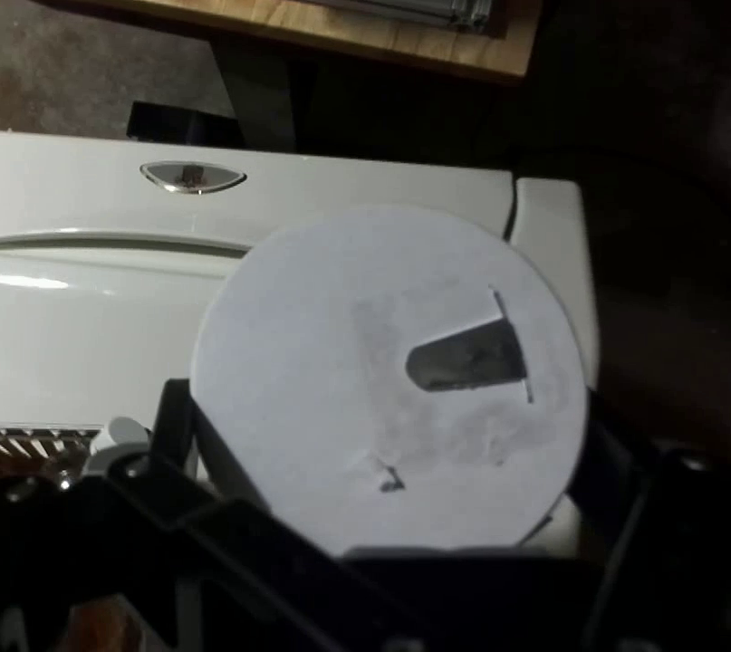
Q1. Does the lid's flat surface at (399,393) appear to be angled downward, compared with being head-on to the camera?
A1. no

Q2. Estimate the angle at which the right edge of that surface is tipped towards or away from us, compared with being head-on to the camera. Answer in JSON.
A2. {"direction": "away", "degrees": 5}

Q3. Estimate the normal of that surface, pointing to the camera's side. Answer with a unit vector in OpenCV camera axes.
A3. [0.04, -0.25, -0.97]

